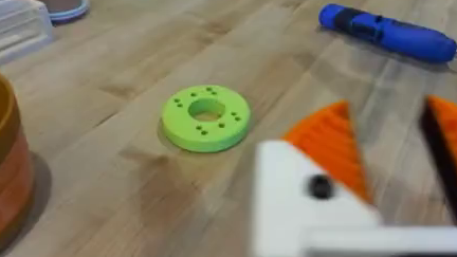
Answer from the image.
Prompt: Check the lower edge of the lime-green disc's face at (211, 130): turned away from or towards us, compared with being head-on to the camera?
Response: towards us

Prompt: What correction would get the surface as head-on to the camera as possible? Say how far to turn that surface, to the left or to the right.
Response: turn it to the right by 2 deg

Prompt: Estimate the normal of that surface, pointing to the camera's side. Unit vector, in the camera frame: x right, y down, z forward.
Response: (0.00, -0.70, -0.71)

